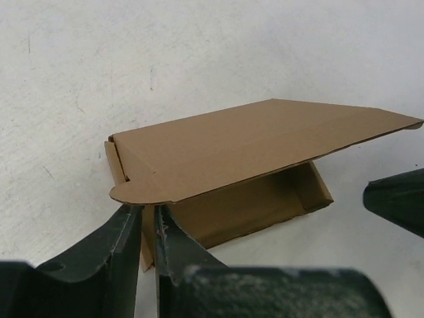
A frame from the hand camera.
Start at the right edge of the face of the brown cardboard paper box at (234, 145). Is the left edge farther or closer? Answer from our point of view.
farther
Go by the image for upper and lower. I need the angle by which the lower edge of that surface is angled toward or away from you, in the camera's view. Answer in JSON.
{"direction": "toward", "degrees": 73}
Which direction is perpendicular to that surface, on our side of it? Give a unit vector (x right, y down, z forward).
x=-0.13, y=-0.94, z=-0.31
